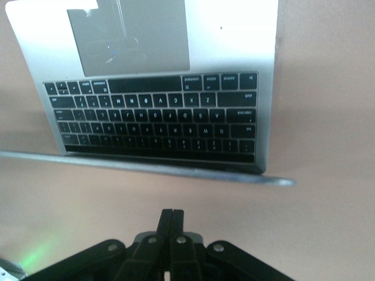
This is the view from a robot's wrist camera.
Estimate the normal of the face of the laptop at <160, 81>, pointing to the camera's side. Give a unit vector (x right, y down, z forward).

(-0.27, 0.42, -0.87)

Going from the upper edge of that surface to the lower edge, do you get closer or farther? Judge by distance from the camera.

Farther.

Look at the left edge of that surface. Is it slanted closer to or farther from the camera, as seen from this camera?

Farther from the camera.

